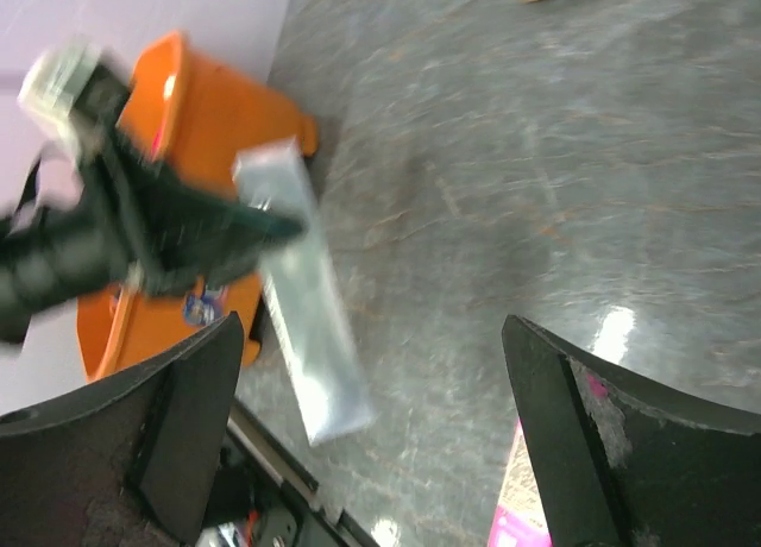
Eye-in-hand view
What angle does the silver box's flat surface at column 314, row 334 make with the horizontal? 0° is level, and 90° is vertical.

48 deg

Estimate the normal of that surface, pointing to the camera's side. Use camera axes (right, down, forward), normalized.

(0.07, -0.19, -0.98)

